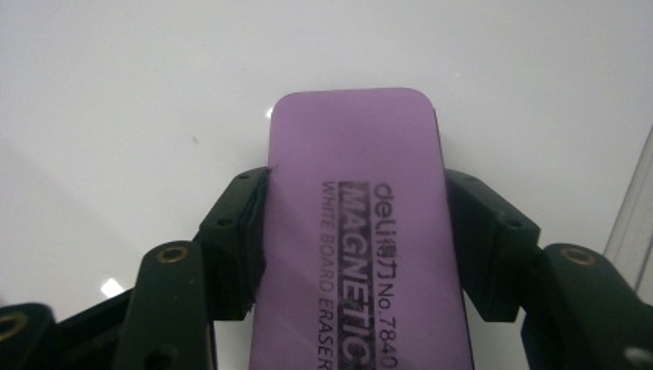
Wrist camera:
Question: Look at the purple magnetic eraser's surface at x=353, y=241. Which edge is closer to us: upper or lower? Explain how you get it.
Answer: Normal (right, down, forward): x=-0.12, y=-0.44, z=-0.89
Result: the lower edge

